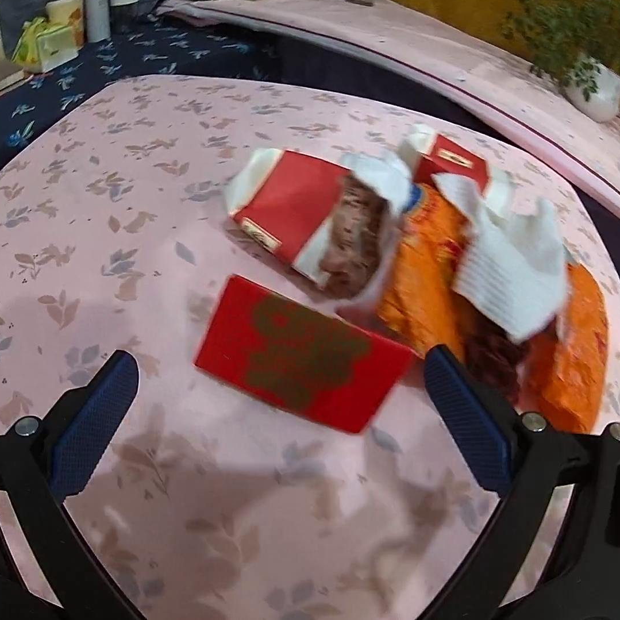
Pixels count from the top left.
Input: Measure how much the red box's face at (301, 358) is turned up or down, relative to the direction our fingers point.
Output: up by 8 degrees
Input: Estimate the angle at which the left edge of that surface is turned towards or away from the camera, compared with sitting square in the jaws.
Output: away from the camera by 14 degrees
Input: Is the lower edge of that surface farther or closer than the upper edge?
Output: farther
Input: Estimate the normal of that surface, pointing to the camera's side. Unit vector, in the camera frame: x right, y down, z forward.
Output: x=-0.15, y=0.30, z=-0.94
